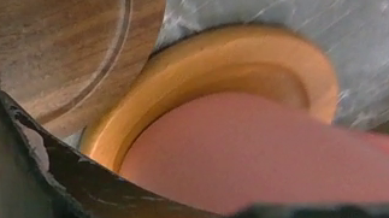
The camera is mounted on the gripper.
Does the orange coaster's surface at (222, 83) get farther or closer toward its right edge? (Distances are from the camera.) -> farther
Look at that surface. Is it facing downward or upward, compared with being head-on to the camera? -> down
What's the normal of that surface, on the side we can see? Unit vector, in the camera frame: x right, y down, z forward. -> (0.50, 0.59, -0.64)
